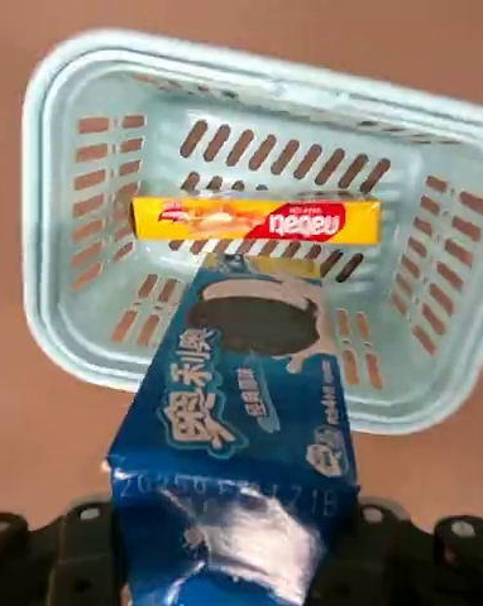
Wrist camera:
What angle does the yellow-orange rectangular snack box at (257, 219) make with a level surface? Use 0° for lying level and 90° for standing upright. 0°.
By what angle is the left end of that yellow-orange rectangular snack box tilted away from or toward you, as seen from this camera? 3° away.
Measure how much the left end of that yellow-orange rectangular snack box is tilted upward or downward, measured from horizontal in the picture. 1° up.
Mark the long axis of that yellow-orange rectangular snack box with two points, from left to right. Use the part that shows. (132, 216) and (379, 222)
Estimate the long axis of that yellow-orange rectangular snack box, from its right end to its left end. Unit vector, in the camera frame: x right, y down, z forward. x=-1.00, y=-0.03, z=0.07
